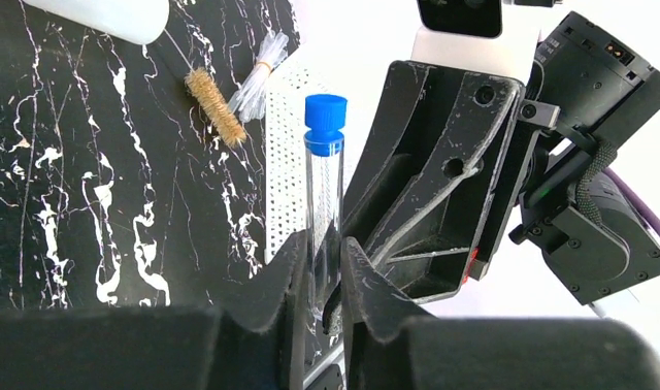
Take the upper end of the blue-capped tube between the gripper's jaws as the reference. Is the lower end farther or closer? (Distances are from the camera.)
Farther

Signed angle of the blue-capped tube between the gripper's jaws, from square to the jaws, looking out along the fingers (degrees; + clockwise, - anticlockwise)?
0

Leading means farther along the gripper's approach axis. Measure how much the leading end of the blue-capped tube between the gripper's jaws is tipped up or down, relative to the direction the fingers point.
Up by 71 deg

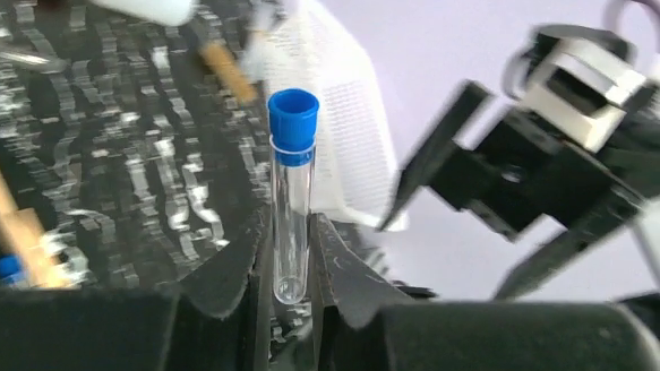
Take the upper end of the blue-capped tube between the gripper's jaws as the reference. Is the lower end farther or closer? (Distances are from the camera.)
Farther

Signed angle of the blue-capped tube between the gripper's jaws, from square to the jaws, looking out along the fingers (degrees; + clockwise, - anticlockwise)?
1

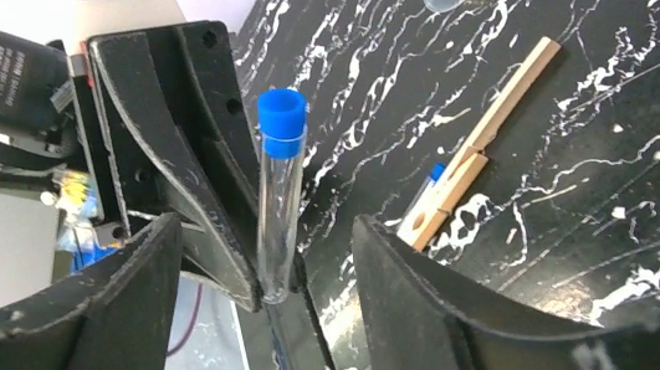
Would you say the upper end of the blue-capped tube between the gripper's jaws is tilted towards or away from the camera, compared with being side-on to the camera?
Towards

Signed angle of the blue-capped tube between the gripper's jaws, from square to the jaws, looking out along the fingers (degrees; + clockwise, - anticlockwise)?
2

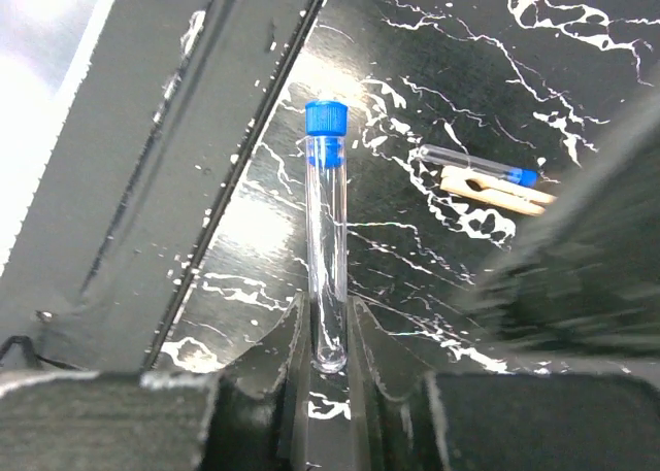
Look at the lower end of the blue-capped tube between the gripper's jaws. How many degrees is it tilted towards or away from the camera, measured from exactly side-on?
Away by 6 deg

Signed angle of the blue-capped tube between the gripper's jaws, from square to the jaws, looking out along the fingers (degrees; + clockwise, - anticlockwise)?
0

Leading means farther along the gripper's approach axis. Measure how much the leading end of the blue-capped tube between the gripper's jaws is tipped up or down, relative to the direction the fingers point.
Up by 48 deg

